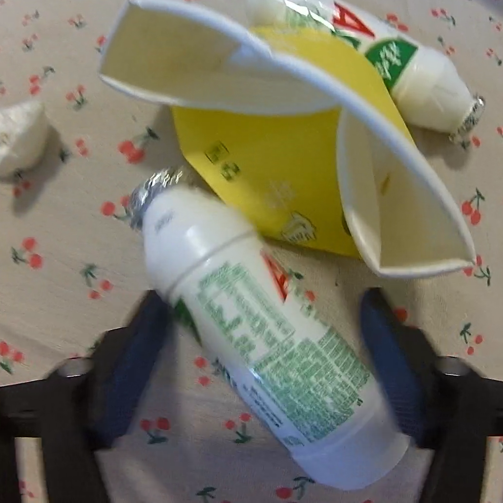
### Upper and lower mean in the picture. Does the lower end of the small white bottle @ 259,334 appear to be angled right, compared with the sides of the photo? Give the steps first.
Ends: lower 380,478; upper 151,176
Result: Yes

